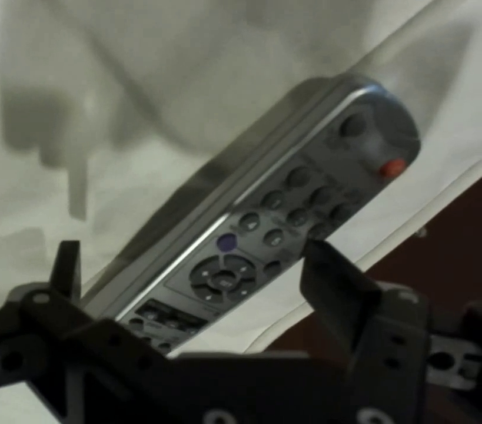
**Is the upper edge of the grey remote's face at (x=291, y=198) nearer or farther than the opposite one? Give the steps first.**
Normal (right, down, forward): [0.33, 0.58, -0.75]
Result: nearer

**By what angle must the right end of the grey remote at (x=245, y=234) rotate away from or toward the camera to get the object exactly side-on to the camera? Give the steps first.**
Ends: right (x=400, y=102); left (x=113, y=345)
Axis, left to right (right, down, forward): [0.72, -0.66, -0.21]
Result: turn it 16 degrees away from the camera

